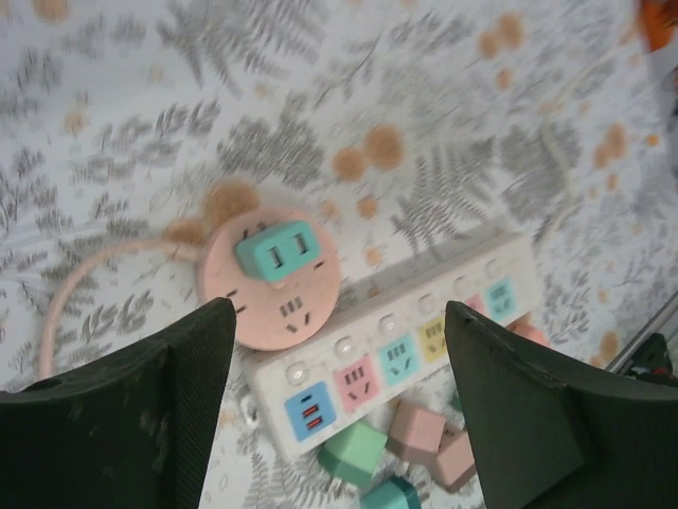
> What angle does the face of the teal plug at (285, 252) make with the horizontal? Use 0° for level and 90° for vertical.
3 degrees
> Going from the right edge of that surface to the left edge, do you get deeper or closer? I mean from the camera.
closer
